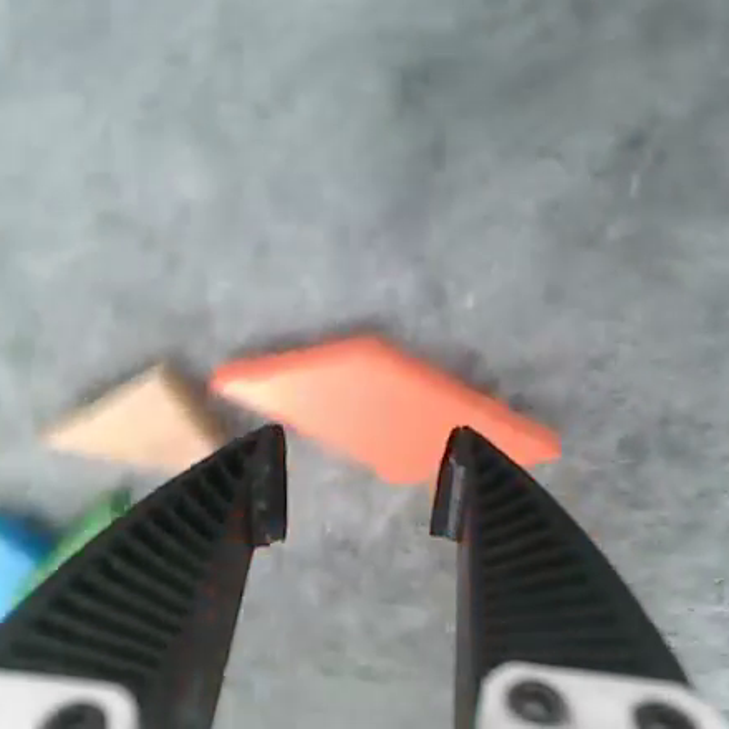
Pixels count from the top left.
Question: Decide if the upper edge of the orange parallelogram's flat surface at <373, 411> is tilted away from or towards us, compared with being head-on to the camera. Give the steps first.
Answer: Normal (right, down, forward): (-0.01, 0.58, -0.81)
Result: towards us

